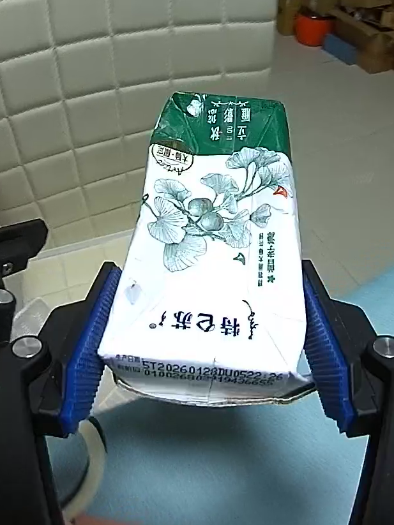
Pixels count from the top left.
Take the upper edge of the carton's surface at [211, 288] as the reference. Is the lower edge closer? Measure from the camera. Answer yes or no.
yes
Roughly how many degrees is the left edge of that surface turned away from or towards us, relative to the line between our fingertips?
towards by 3 degrees
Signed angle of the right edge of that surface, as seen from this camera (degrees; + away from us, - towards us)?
4
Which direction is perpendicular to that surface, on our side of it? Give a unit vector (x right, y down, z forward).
(0.03, -0.54, -0.84)
